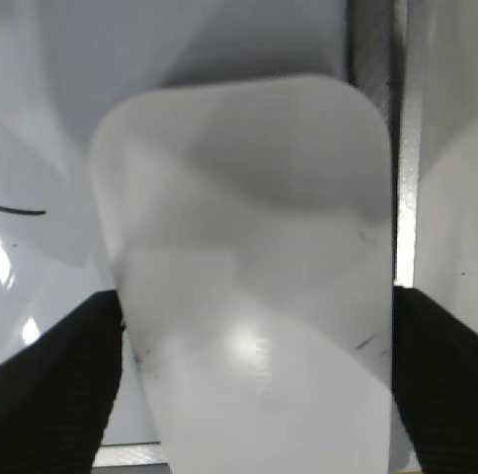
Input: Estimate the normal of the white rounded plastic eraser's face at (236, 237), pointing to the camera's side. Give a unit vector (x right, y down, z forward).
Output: x=-0.08, y=0.36, z=-0.93
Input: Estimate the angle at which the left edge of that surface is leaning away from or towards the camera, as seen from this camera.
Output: 5 deg away from the camera
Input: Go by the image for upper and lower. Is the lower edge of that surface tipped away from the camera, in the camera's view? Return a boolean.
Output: true
